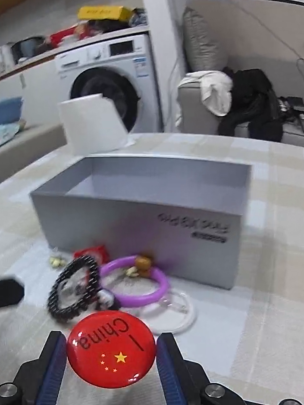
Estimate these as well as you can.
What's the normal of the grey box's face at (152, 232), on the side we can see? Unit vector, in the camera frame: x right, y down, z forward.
(-0.38, 0.46, -0.80)
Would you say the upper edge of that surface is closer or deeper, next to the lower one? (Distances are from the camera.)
closer
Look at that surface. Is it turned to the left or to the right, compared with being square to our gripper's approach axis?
left
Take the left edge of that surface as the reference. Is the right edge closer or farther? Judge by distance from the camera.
closer
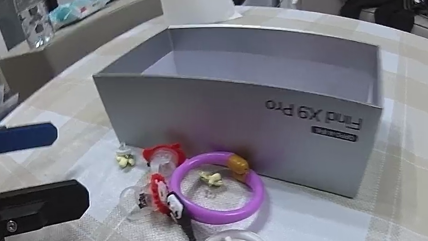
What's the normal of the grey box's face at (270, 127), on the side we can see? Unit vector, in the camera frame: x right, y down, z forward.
(-0.42, 0.56, -0.72)
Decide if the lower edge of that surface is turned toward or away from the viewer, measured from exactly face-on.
away
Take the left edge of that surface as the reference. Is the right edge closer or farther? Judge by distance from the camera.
closer
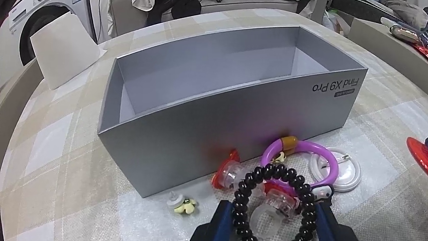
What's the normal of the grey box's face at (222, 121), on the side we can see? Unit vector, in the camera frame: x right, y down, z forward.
(0.31, 0.61, -0.73)
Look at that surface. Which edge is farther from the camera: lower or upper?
lower
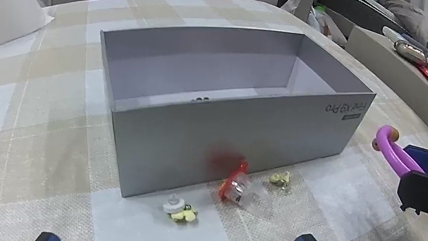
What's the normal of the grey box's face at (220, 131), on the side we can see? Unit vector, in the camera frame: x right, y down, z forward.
(0.37, 0.63, -0.68)
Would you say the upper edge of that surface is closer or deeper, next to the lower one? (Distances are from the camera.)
closer
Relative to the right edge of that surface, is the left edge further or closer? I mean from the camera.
closer
